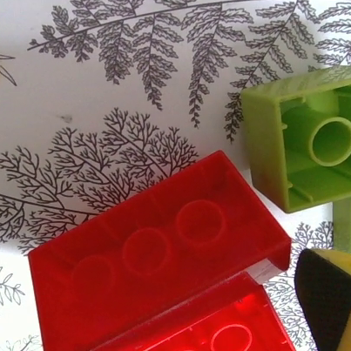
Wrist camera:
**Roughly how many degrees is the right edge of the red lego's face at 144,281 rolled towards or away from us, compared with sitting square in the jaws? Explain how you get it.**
Normal (right, down, forward): [-0.11, -0.48, -0.87]
Line between the fingertips: [0.99, -0.02, 0.13]
Result: towards by 12°

